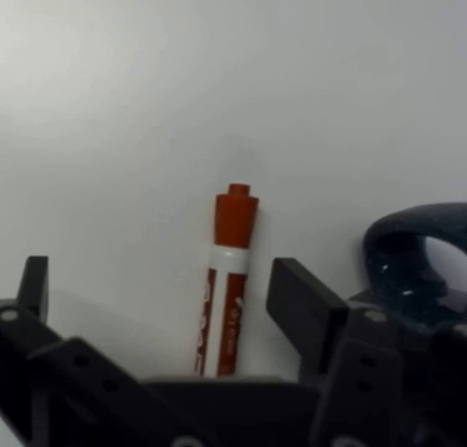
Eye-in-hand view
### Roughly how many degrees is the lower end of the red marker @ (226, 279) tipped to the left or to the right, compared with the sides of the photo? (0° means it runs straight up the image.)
left by 7°

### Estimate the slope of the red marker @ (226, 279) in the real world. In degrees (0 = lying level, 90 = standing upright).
2°

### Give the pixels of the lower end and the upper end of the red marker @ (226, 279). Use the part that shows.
(213, 378) and (239, 184)

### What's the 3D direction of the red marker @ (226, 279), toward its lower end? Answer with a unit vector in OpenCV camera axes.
x=-0.12, y=0.99, z=-0.04

